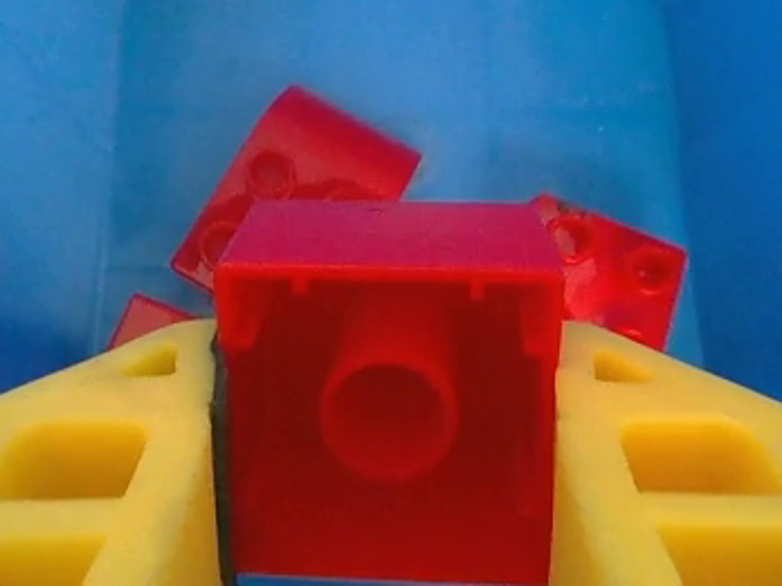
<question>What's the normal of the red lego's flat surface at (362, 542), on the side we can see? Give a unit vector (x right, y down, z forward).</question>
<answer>x=-0.01, y=0.24, z=-0.97</answer>
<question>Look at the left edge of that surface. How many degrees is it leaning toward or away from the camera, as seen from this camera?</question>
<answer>Away by 3°</answer>
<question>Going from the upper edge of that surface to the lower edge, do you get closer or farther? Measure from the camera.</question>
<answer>Farther</answer>
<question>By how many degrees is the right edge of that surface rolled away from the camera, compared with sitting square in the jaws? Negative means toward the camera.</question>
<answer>-1</answer>
